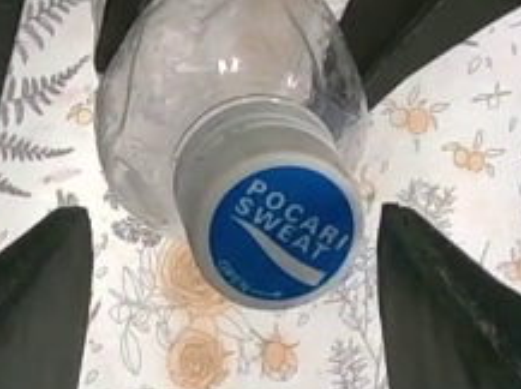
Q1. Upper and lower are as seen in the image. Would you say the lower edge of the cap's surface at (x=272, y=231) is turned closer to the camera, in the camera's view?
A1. No.

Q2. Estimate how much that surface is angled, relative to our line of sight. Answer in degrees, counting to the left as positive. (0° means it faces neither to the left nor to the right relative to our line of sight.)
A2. -13

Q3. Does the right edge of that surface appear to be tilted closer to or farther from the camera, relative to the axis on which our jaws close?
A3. Farther.

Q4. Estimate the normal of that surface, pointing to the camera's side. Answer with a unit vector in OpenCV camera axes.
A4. [0.20, 0.38, -0.90]

